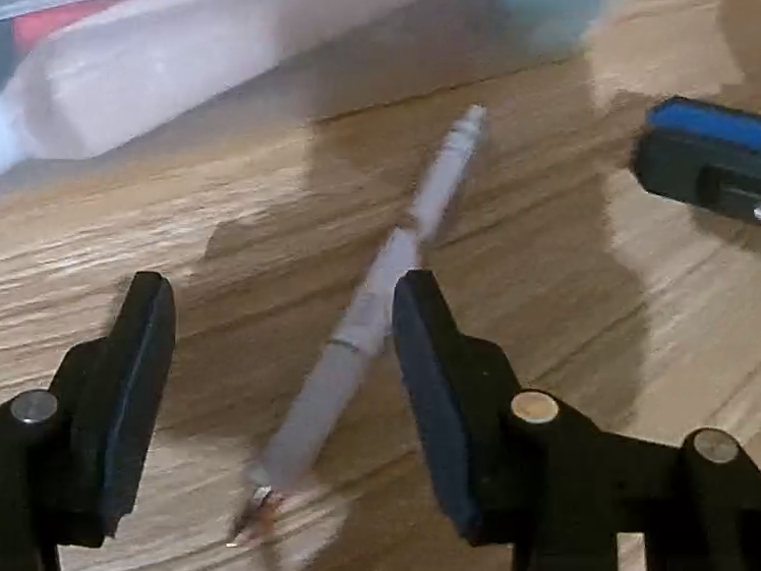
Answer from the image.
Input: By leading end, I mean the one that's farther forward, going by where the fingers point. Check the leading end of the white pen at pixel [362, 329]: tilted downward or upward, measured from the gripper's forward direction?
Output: Upward
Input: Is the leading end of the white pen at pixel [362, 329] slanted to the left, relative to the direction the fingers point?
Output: No
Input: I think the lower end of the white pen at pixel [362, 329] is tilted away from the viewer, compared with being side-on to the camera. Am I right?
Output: No
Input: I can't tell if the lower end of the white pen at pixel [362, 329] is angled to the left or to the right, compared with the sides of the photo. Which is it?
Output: To the left
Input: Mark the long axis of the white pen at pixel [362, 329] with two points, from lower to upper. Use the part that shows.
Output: [232, 544] and [476, 104]
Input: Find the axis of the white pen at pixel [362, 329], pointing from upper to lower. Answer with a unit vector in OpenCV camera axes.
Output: (-0.42, 0.78, -0.47)
